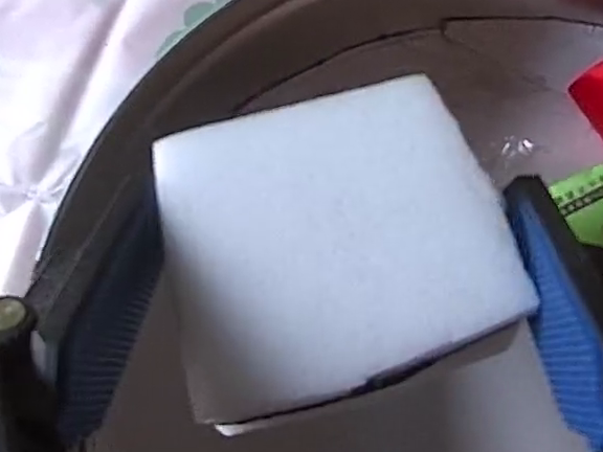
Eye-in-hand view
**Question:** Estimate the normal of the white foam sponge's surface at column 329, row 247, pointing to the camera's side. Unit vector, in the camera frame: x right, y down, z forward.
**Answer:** (-0.05, -0.40, -0.91)

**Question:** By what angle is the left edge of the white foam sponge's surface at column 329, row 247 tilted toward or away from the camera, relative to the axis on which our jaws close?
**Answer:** Away from the camera by 2°

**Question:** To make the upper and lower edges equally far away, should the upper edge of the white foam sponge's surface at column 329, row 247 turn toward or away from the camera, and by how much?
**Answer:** Turn it toward the camera by 22°

